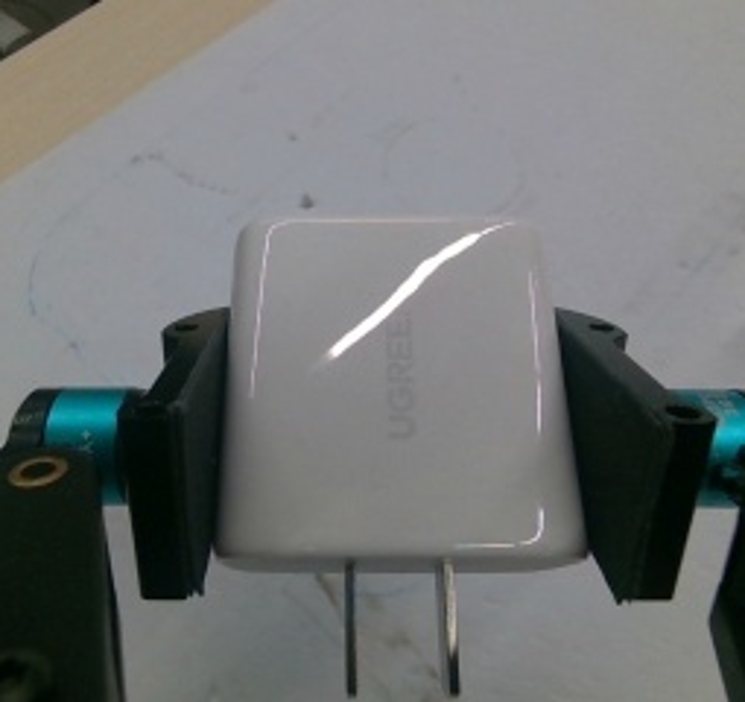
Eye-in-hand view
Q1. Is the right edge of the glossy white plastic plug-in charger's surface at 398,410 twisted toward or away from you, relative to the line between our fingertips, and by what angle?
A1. 2° toward

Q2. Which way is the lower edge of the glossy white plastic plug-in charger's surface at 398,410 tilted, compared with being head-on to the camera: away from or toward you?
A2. toward

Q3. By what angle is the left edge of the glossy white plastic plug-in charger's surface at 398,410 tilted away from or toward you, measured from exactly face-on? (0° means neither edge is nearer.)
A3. 4° toward

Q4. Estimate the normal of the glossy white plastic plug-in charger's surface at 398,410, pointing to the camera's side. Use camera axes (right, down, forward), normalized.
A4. (0.02, -0.38, -0.92)

